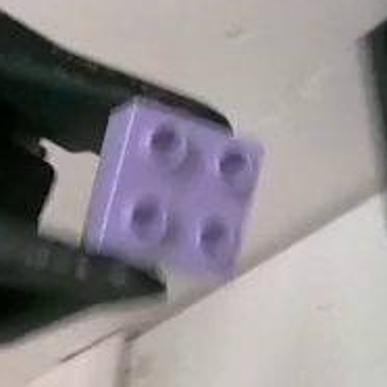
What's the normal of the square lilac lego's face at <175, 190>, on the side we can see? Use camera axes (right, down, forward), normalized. (0.18, -0.18, -0.97)
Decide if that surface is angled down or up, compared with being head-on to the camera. Up.
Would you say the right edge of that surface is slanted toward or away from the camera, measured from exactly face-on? Away.
